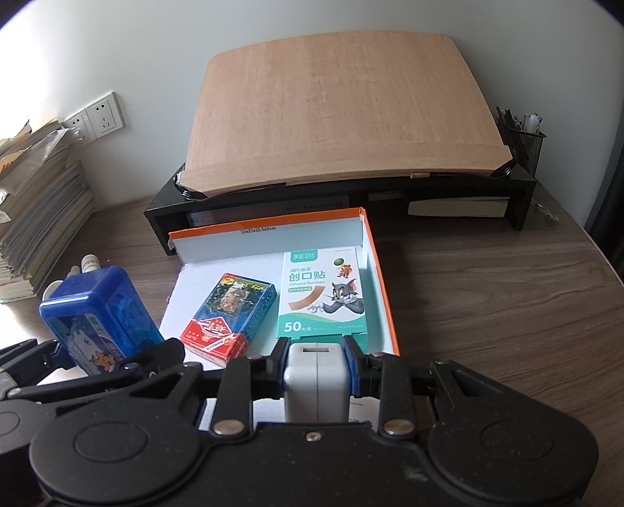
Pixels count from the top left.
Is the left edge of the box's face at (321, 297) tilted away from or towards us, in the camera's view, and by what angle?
7° away from us.
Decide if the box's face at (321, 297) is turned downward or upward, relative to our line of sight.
Upward.
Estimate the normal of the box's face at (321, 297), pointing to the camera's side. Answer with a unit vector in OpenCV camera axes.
(-0.12, -0.74, -0.66)
